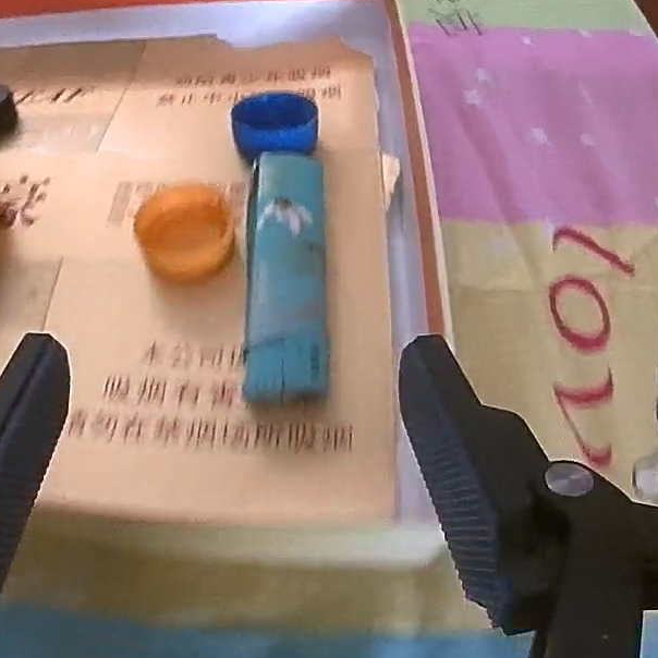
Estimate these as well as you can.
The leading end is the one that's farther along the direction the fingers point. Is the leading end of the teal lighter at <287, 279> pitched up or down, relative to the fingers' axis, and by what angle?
32 deg up
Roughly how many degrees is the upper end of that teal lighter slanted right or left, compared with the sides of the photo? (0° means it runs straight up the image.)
1 deg left
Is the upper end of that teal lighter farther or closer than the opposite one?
Farther
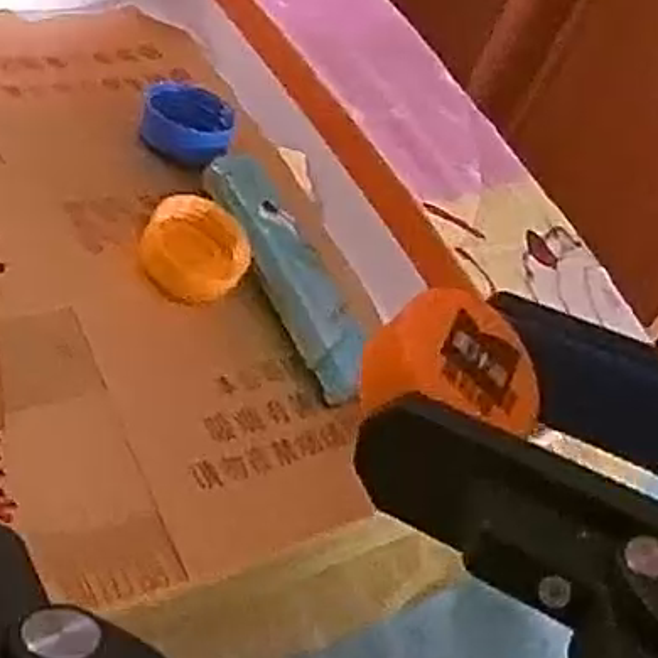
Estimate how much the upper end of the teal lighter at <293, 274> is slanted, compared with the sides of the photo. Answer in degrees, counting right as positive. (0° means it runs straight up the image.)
-29
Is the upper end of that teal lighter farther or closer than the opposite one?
Farther
